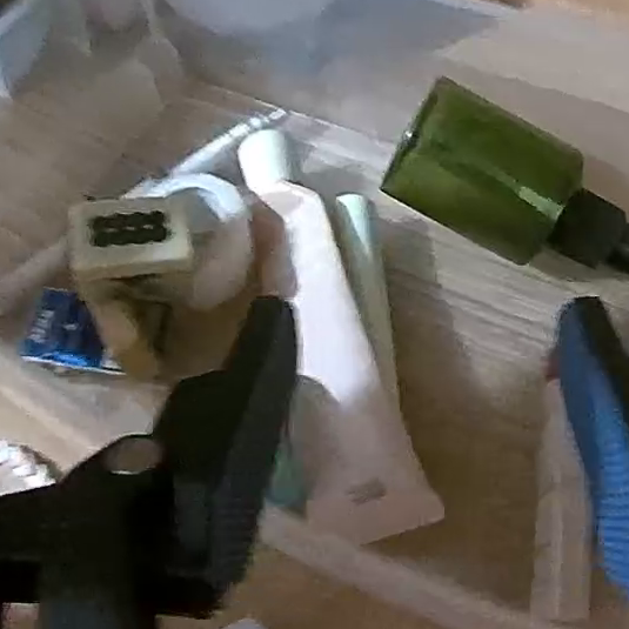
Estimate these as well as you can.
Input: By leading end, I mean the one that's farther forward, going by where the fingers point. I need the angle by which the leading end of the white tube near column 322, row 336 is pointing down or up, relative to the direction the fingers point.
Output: up by 28 degrees
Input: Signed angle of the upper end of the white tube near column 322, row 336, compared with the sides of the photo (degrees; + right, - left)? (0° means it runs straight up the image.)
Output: -16
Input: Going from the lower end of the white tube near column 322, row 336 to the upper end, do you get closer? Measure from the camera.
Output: nope
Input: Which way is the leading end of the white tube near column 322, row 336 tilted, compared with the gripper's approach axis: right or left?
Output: left
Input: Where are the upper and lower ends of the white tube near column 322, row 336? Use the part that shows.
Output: column 269, row 130 and column 383, row 538
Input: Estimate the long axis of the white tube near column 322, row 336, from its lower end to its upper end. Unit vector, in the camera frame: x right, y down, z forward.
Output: x=-0.21, y=-0.80, z=0.56
